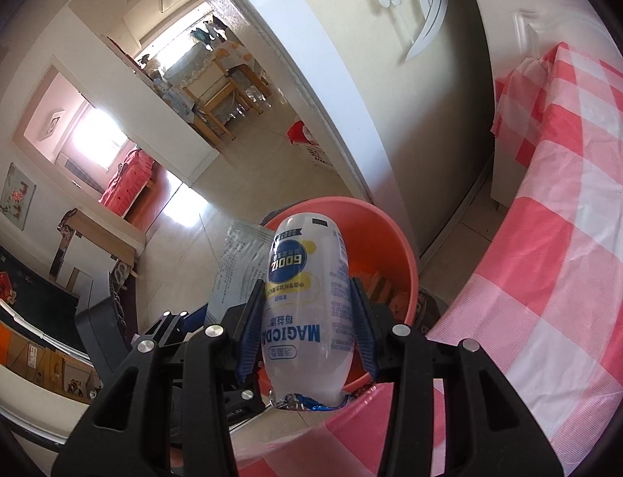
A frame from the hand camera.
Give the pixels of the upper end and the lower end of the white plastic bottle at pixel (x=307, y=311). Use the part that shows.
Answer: (x=302, y=213) and (x=313, y=408)
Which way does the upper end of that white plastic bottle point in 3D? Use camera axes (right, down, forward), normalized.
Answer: [-0.06, -0.85, 0.52]
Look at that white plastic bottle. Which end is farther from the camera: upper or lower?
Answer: Upper.
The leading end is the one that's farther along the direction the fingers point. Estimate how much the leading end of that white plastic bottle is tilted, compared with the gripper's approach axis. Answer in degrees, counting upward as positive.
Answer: 41
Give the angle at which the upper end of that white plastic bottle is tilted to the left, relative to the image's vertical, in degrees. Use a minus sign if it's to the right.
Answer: 3
